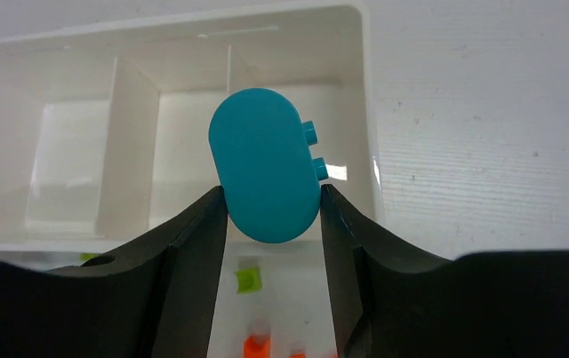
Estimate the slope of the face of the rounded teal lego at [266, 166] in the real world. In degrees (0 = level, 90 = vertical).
15°.
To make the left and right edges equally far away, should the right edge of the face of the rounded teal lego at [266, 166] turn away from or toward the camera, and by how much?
Turn it 8° away from the camera.
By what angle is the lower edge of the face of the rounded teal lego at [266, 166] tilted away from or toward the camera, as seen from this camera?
3° away.
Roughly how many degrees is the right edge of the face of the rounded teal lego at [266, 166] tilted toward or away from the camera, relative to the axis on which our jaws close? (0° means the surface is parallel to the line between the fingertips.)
5° toward.
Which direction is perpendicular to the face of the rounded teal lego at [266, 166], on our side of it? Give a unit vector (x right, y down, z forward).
(-0.09, 0.09, -0.99)
